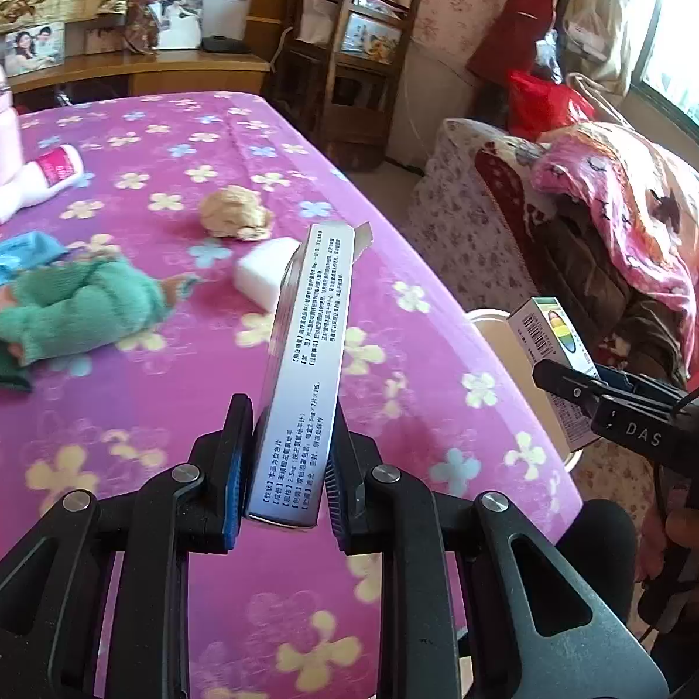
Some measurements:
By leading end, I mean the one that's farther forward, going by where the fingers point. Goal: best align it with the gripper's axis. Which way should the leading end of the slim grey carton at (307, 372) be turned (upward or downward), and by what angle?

turn it downward by 40 degrees

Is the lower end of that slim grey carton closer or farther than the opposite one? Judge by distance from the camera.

closer

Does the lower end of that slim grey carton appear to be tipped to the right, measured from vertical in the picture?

no

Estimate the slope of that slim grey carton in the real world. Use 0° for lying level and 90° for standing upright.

7 degrees

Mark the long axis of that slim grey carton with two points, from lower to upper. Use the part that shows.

(276, 525) and (333, 217)

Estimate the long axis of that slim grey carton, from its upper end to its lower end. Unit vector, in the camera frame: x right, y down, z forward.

x=-0.09, y=0.85, z=-0.52

